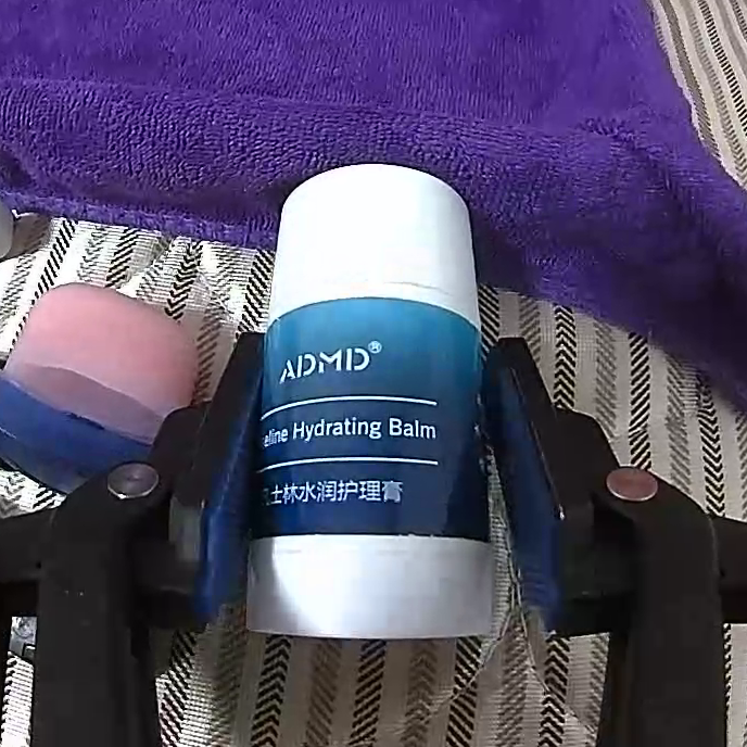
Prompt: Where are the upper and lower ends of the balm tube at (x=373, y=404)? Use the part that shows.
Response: (x=367, y=165) and (x=380, y=639)

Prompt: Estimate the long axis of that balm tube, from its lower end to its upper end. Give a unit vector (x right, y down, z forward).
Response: [-0.02, -0.96, 0.29]

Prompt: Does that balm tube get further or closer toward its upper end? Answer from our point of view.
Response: further

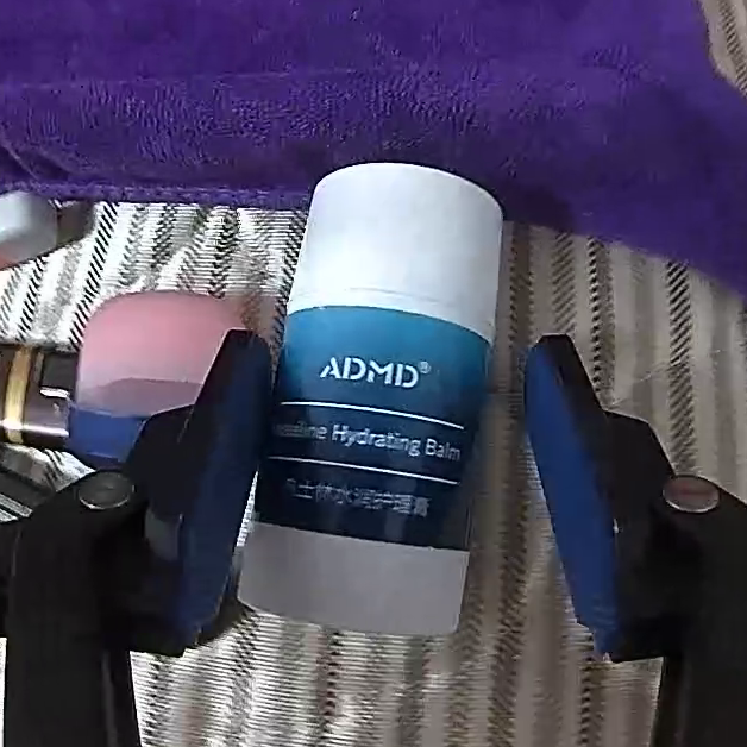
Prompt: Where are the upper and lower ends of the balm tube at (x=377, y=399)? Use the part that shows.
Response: (x=406, y=165) and (x=347, y=631)

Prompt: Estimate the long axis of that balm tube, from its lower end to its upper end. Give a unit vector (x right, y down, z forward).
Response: [0.13, -0.98, 0.17]

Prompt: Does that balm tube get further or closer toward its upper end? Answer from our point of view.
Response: further

